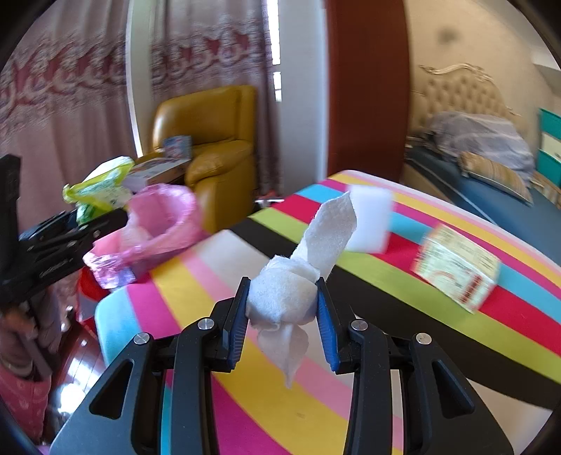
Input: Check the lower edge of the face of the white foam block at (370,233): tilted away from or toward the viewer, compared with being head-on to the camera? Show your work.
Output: Normal (right, down, forward): (-0.25, 0.56, -0.79)
Result: away
